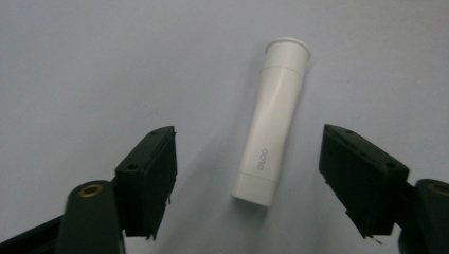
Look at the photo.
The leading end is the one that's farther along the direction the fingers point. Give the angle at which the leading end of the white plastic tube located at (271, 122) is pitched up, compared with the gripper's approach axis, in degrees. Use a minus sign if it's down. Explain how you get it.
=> Ends: upper (291, 38); lower (251, 201)
Axis, lower to upper (right, down, forward): x=0.28, y=-0.92, z=0.26
Fingers: x=0.00, y=-0.30, z=0.95
Result: 57
